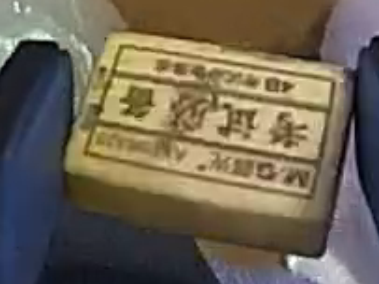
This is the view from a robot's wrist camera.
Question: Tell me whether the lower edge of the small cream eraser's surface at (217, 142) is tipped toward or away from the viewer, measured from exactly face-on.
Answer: Toward the viewer

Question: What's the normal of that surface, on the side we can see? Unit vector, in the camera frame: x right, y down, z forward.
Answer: (-0.01, -0.57, -0.82)

